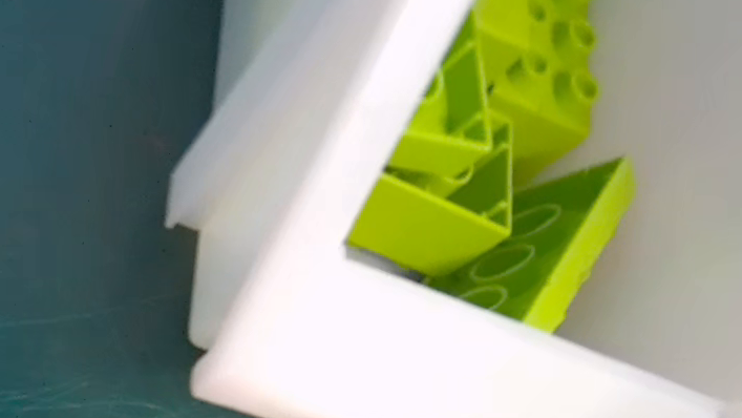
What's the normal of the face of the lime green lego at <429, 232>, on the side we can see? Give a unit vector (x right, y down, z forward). (0.04, 0.80, -0.61)
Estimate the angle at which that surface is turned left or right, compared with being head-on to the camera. Right by 6 degrees.
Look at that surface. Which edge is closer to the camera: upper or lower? Upper.
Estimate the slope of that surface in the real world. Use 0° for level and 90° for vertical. 89 degrees.
